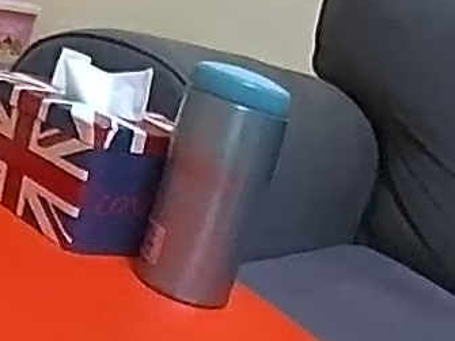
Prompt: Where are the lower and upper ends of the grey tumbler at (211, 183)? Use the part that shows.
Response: (174, 297) and (245, 69)

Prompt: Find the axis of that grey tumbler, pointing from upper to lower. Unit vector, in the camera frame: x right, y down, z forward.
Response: [-0.32, 0.93, 0.19]

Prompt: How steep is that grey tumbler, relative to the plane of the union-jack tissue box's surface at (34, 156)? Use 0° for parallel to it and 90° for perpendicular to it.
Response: 0°

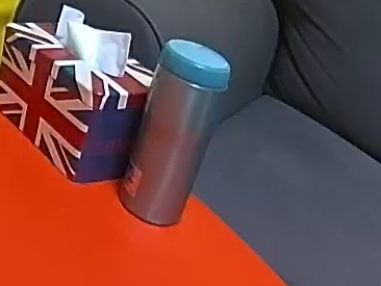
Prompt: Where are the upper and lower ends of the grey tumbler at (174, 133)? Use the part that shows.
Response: (203, 45) and (142, 220)

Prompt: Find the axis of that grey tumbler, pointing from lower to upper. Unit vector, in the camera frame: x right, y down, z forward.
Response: [0.35, -0.85, -0.40]

